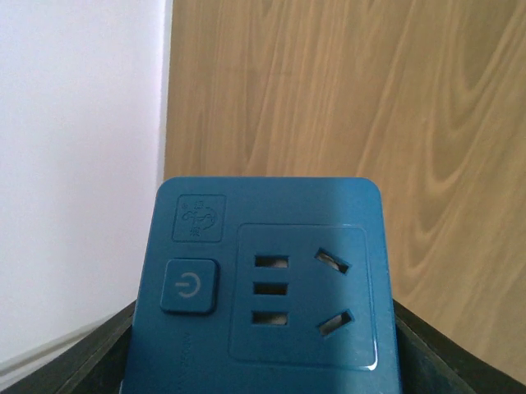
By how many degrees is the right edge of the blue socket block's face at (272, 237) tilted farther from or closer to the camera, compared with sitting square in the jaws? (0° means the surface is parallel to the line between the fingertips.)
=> 4° closer to the camera
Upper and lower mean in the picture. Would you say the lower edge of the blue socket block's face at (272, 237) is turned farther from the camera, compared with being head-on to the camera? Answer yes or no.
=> no
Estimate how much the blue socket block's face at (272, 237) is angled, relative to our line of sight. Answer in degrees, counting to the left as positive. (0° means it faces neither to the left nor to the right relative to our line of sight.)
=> 3
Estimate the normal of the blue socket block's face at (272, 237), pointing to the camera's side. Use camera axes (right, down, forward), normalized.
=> [-0.07, -0.38, -0.92]
